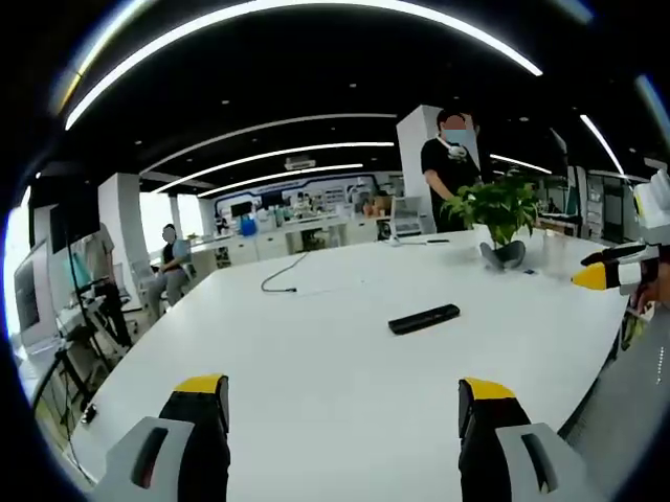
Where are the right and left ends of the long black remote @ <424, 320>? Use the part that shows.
<459, 309> and <389, 329>
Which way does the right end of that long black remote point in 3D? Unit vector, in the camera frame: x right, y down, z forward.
x=0.98, y=-0.17, z=0.11
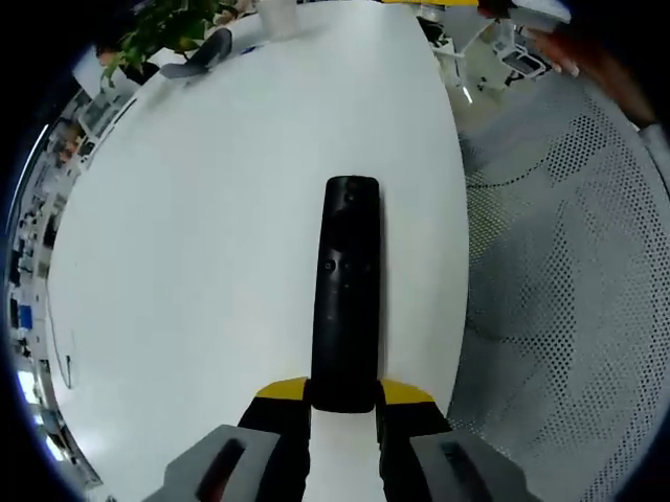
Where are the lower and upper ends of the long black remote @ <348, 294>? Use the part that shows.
<341, 412> and <355, 176>
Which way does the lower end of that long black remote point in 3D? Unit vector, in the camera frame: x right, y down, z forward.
x=-0.07, y=0.96, z=-0.27
